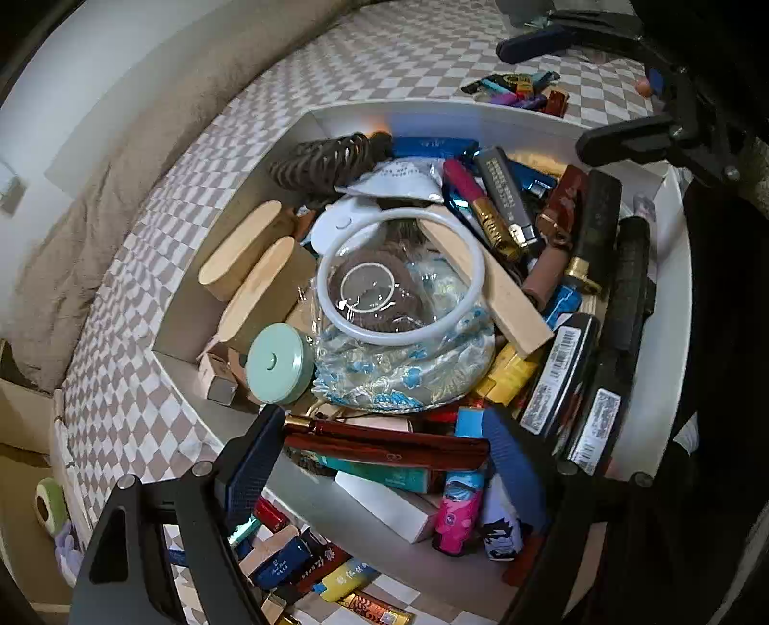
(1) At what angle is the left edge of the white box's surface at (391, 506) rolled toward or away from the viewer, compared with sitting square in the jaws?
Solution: 36 degrees away
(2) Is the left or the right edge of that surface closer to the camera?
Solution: Right
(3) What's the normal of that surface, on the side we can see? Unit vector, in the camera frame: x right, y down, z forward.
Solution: (-0.56, -0.44, -0.70)
